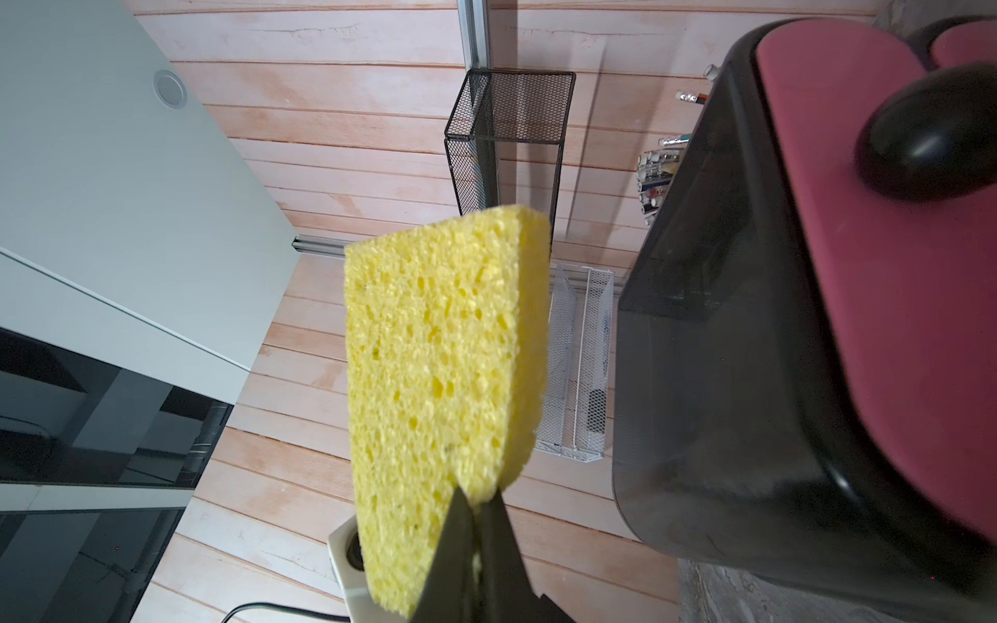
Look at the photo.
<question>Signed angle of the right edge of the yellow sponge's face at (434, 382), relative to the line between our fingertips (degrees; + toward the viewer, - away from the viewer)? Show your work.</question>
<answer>Normal (right, down, forward): (-0.62, -0.08, -0.78)
Line between the fingertips: (1.00, 0.01, 0.05)
Result: 41</answer>
